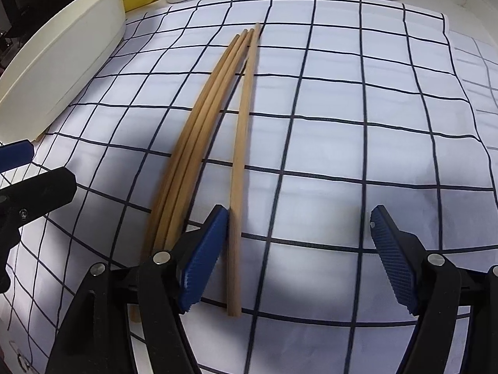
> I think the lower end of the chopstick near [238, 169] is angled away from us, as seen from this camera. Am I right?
No
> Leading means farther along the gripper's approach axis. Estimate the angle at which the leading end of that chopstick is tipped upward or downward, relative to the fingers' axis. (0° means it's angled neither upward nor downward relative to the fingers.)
Upward by 45 degrees
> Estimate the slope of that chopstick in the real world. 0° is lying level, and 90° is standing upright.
1 degree
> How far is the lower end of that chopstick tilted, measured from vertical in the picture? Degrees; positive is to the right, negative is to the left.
-5
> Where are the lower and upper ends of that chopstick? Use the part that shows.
[234, 316] and [258, 23]
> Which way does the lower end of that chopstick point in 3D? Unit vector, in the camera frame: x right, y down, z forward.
x=-0.05, y=0.92, z=-0.38
